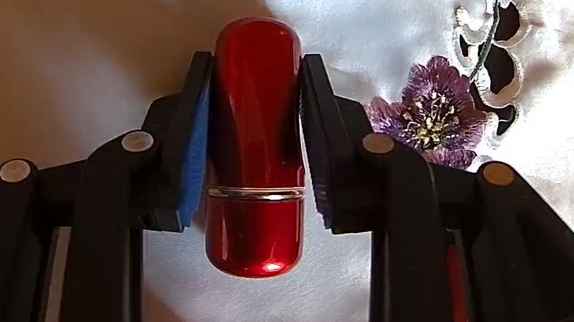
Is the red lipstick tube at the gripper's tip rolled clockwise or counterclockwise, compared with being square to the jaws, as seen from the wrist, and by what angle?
0 degrees

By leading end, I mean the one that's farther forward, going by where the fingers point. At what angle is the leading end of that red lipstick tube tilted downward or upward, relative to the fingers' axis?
up by 47 degrees

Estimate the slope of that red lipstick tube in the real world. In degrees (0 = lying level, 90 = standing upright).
1 degree

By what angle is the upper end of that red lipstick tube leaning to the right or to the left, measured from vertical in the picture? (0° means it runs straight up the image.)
0 degrees

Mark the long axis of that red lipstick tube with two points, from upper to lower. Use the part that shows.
(254, 18) and (252, 277)

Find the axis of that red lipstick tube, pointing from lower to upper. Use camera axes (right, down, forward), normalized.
[-0.01, -1.00, -0.01]

